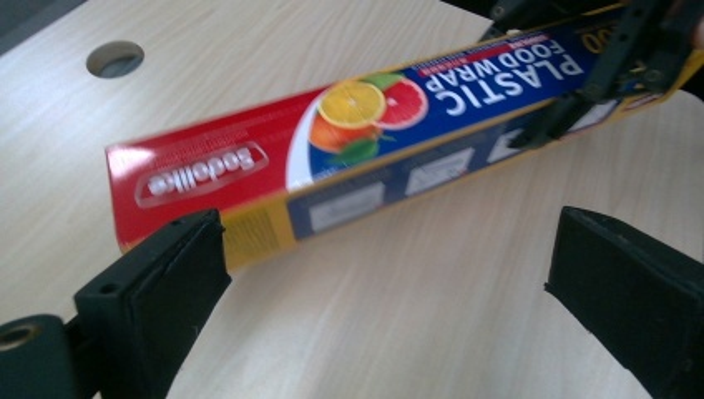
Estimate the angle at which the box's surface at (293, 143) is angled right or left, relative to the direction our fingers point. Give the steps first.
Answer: Normal (right, down, forward): (0.01, -0.44, -0.90)
Fingers: (0.00, -0.30, 0.95)
Result: Right by 1°
